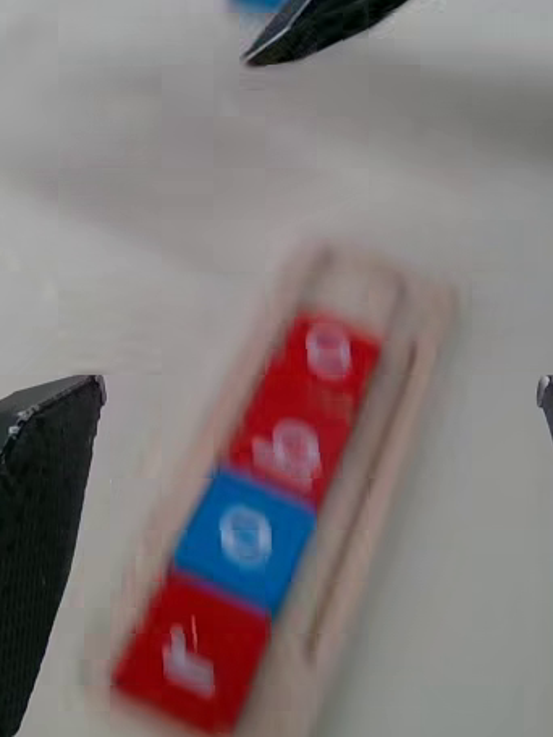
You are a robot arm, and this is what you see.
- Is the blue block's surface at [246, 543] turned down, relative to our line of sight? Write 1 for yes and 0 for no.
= 0
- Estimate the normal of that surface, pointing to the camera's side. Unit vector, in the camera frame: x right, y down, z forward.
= x=0.10, y=-0.54, z=-0.84
